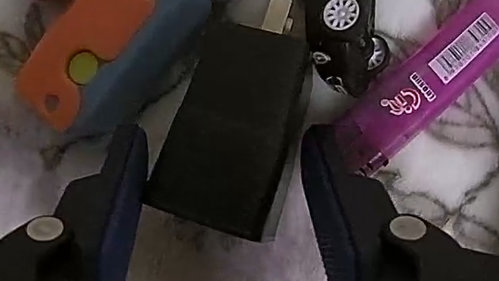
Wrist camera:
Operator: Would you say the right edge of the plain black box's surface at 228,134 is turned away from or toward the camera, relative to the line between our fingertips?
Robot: toward the camera
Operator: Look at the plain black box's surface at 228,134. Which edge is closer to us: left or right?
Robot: the right edge
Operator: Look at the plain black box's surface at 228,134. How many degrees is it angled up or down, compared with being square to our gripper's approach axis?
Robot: up by 42°
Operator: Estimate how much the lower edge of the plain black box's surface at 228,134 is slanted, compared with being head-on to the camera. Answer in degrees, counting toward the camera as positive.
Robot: 13
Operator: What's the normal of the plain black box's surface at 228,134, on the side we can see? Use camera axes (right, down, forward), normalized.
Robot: (-0.10, -0.21, -0.97)
